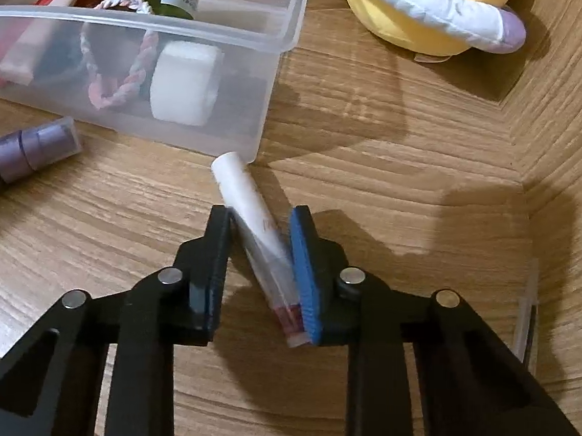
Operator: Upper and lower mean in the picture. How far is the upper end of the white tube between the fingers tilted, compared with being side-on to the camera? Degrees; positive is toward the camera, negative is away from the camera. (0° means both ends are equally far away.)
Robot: -17
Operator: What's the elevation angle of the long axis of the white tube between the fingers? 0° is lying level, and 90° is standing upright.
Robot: 1 degree.
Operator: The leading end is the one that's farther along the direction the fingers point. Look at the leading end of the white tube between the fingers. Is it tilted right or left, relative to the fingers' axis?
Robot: Left.
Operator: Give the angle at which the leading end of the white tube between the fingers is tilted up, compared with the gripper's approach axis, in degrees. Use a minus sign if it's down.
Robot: 39
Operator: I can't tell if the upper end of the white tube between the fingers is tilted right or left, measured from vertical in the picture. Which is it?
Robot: Left.
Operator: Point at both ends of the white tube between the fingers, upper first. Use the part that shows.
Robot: (226,153) and (302,343)
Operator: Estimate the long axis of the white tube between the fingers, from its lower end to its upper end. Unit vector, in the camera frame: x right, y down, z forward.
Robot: (-0.39, -0.87, 0.32)
